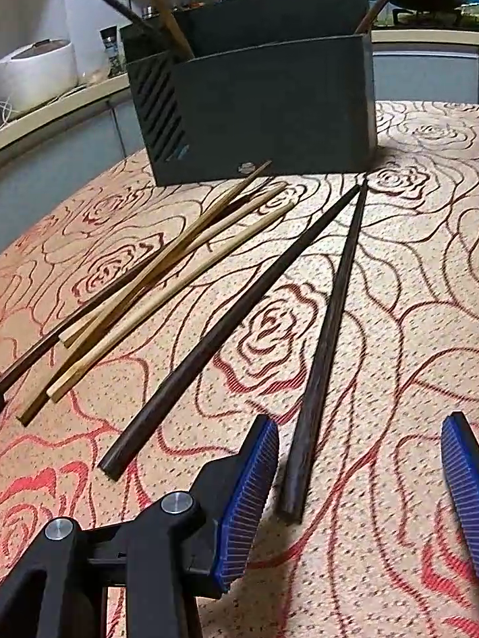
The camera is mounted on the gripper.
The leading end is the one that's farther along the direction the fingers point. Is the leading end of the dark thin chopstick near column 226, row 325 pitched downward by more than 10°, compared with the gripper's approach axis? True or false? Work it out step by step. Ends: upper column 359, row 185; lower column 105, row 474
Axis, lower to upper (right, down, forward): x=0.56, y=-0.62, z=0.55
Fingers: x=0.27, y=-0.25, z=0.93
Result: false
